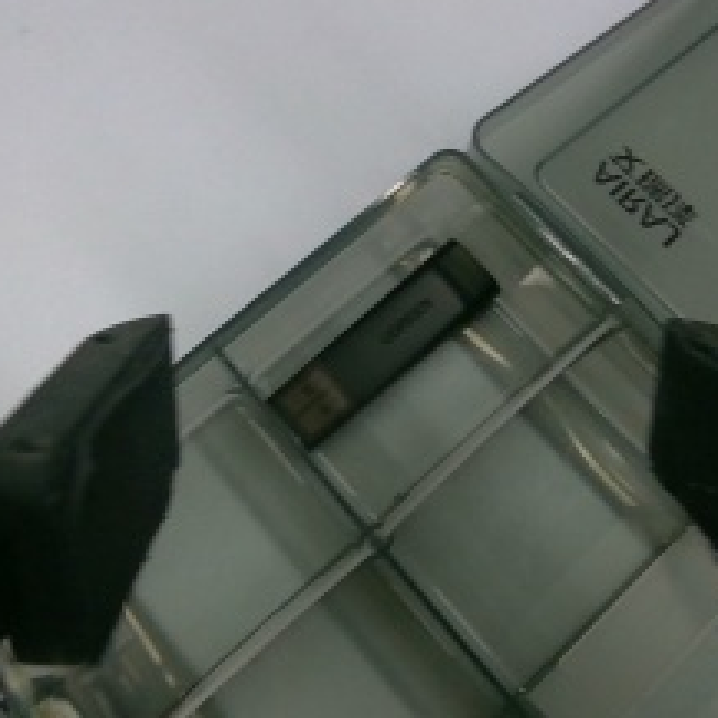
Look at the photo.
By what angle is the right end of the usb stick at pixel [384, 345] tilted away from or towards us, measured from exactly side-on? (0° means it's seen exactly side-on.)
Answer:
6 degrees away from us.
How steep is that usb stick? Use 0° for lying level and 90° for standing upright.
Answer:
6 degrees.
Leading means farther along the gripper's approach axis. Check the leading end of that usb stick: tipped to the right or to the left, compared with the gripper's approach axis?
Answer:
To the right.
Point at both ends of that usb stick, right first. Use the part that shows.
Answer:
[480, 263] and [289, 425]
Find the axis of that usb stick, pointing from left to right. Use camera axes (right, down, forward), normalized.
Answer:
[0.76, -0.64, 0.07]
